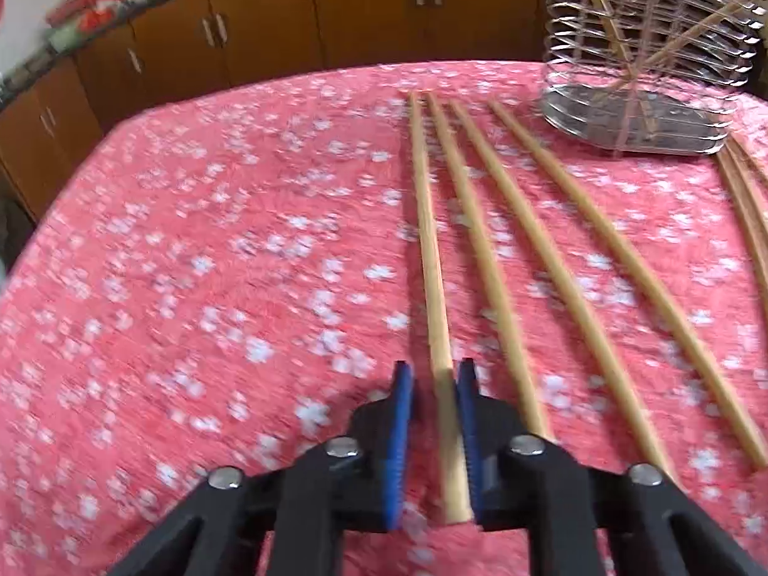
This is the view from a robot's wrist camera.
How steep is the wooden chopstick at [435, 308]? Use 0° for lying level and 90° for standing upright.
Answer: 0°
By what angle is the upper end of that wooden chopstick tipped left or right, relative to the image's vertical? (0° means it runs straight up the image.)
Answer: 6° left
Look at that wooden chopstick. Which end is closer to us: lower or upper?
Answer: the lower end
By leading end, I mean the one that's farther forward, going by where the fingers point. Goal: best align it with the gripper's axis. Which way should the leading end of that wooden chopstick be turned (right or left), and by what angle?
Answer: turn it 6° right
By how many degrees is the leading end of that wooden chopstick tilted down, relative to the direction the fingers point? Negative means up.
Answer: -36
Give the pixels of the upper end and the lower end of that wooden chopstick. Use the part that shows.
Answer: [413, 92] and [459, 522]
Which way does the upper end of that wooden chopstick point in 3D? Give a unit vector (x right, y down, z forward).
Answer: x=0.00, y=-0.79, z=0.61
